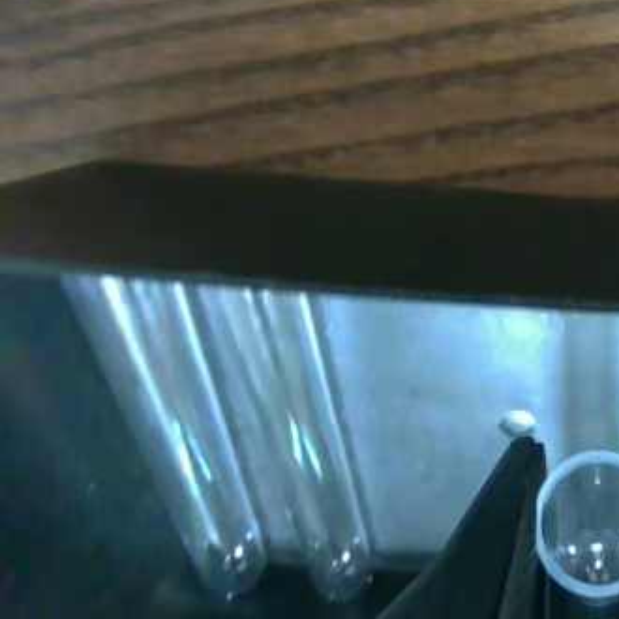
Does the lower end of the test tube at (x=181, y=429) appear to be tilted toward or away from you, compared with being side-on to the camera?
away
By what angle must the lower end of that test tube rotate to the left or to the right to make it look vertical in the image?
turn it left by 22°
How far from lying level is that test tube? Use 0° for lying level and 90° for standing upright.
1°
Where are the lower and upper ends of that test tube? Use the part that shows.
(x=246, y=590) and (x=116, y=265)
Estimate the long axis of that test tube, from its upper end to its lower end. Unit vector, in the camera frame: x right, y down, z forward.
x=0.16, y=0.82, z=0.54
